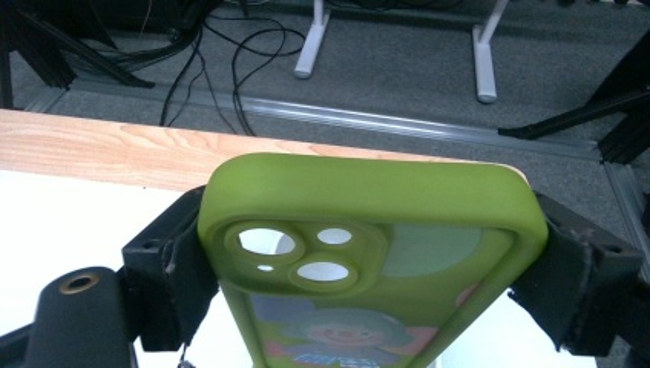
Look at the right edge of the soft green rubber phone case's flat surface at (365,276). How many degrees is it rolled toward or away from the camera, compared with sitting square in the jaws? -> 1° toward the camera
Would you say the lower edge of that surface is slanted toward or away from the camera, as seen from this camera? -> Away from the camera
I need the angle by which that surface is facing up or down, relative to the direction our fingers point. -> 28° down
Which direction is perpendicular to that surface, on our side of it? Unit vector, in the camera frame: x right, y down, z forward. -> [-0.02, 0.72, -0.70]
